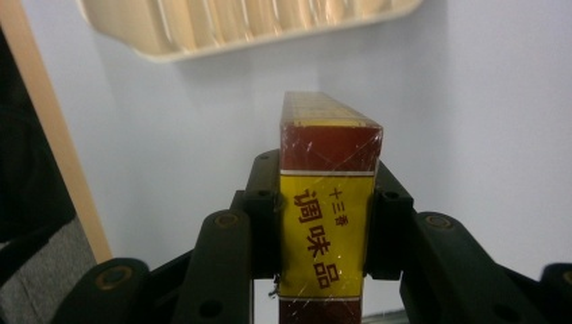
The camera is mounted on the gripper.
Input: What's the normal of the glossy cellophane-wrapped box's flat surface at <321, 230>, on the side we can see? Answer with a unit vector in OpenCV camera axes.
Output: x=0.00, y=0.19, z=-0.98
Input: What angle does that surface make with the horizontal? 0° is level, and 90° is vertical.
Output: 4 deg
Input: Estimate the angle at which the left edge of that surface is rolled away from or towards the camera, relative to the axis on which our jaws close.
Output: 0 deg
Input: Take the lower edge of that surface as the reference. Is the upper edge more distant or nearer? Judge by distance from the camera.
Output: nearer
